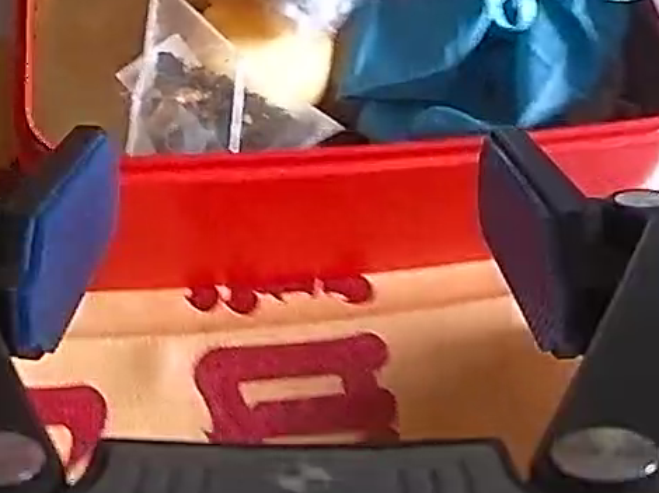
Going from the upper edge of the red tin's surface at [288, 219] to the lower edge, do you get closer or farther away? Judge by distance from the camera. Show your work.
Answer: Normal (right, down, forward): (0.18, 0.86, -0.48)
Result: Farther away.
